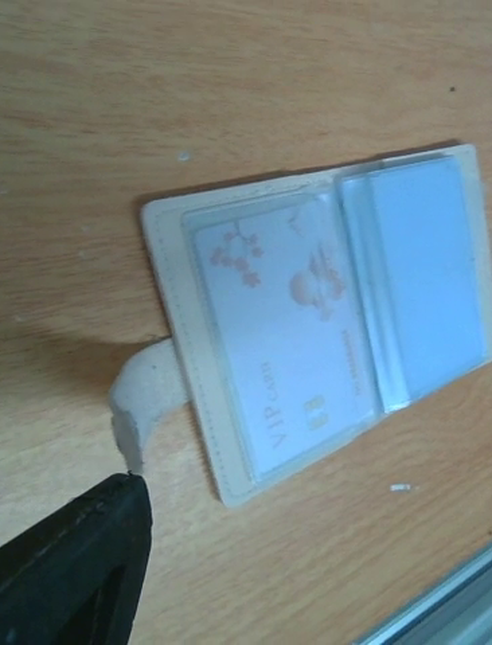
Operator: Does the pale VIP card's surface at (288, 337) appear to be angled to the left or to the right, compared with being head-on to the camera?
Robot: right
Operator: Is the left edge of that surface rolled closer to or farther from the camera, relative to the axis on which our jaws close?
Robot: closer
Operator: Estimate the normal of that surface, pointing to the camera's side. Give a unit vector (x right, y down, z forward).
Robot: x=0.46, y=0.07, z=-0.88
